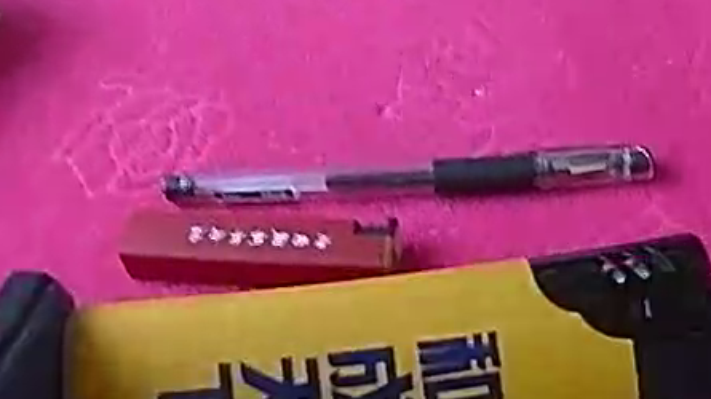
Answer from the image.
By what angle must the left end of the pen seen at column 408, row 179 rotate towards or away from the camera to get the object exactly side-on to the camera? turn it towards the camera by 10 deg
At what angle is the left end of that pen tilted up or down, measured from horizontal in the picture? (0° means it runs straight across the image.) down by 3 deg
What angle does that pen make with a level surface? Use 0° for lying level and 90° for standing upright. 2 deg
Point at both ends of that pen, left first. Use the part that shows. column 163, row 191 and column 653, row 161
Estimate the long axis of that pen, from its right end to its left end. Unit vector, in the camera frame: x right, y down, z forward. [-0.97, 0.05, 0.22]
